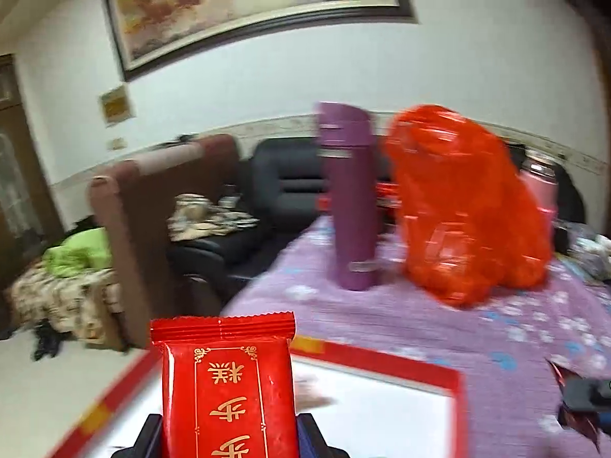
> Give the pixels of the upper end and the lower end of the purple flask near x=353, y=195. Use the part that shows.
x=341, y=101 and x=356, y=291
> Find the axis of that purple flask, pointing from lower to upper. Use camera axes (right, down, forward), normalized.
x=-0.09, y=-0.94, z=-0.33
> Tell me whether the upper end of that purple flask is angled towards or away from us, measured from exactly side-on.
Towards
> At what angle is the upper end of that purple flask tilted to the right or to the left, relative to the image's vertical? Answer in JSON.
{"direction": "left", "degrees": 4}
